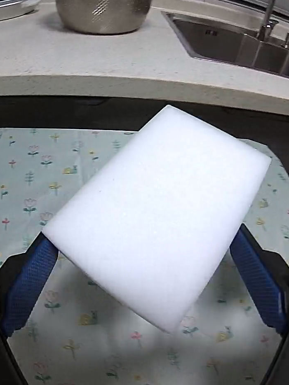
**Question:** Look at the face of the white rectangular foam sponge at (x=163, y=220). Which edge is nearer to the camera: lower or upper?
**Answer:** Lower

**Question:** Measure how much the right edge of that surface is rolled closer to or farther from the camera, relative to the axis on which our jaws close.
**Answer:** 1° closer

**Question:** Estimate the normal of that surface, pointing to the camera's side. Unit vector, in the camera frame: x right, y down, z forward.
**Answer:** x=0.01, y=-0.48, z=-0.88

